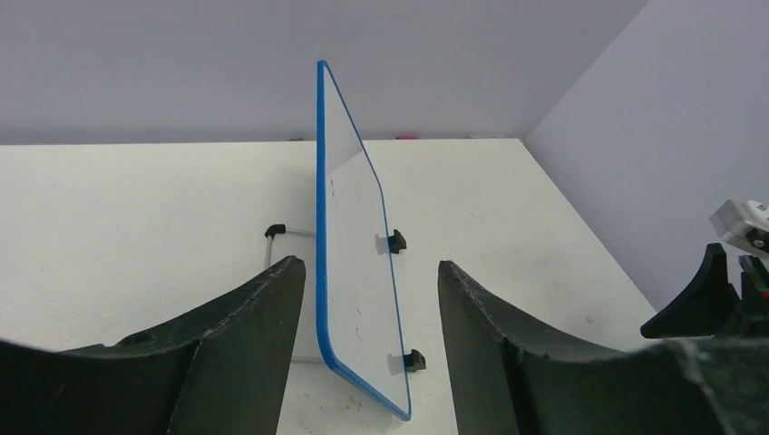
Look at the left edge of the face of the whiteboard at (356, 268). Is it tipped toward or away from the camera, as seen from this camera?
toward the camera
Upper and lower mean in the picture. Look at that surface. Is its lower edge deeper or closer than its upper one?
closer
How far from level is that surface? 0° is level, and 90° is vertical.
51°
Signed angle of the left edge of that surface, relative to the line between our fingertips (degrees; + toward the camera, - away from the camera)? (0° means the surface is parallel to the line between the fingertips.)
74
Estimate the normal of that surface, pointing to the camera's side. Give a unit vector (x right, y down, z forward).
(0.96, -0.23, -0.14)
